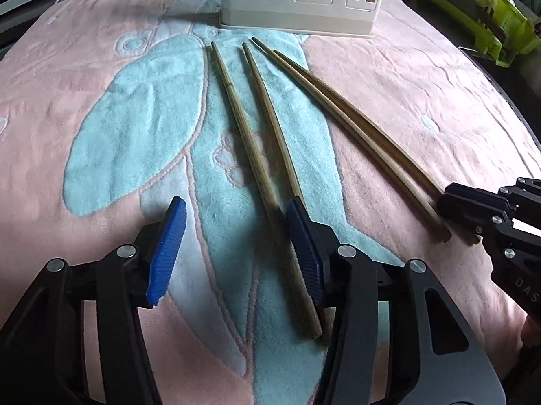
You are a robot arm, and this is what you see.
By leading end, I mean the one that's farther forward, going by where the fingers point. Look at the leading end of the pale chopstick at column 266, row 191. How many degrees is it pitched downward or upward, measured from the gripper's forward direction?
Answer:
38° up
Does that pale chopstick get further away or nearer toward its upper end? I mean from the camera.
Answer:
further away
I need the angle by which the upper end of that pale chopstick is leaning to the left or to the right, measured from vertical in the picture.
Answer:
19° left
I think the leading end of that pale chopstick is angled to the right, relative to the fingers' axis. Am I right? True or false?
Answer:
false
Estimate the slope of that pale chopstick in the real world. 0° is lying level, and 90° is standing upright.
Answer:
1°
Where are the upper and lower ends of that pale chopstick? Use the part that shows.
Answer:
column 213, row 41 and column 315, row 338
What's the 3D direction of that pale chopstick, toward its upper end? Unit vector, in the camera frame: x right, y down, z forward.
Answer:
(-0.31, -0.89, 0.33)
